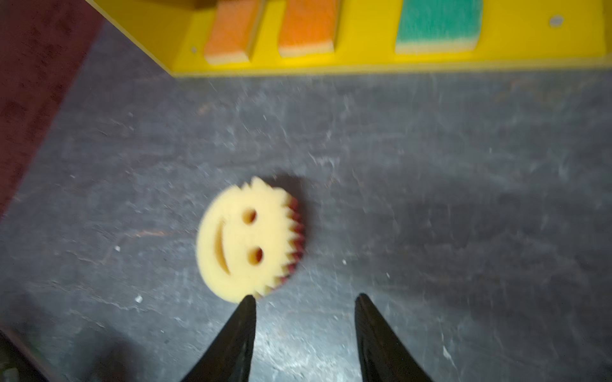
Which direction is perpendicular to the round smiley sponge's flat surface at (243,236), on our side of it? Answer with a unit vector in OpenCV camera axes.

(-0.27, -0.27, -0.92)

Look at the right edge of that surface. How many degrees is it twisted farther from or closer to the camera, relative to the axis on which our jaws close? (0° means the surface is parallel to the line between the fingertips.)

Closer by 17°.

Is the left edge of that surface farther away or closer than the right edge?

Farther away.

